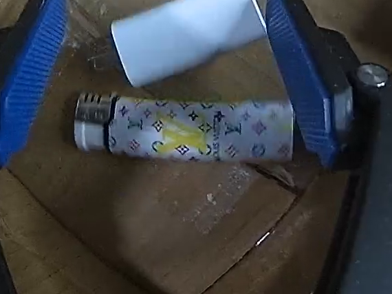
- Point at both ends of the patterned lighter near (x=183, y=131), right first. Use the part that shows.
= (x=293, y=134) and (x=74, y=118)
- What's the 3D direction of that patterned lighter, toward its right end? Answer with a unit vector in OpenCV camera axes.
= [0.98, 0.08, -0.15]
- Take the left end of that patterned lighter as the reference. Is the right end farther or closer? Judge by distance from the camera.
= Closer.
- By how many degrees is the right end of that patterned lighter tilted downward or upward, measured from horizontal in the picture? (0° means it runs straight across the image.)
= 4 deg down.
